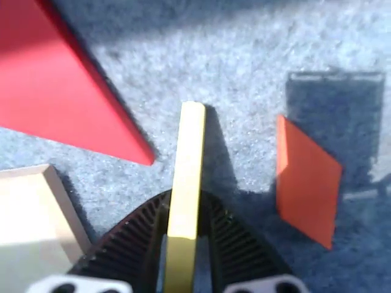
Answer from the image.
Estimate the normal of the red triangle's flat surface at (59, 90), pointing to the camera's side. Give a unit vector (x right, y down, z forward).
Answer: [-0.06, 0.43, -0.90]
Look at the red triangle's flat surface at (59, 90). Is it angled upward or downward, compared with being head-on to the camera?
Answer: down
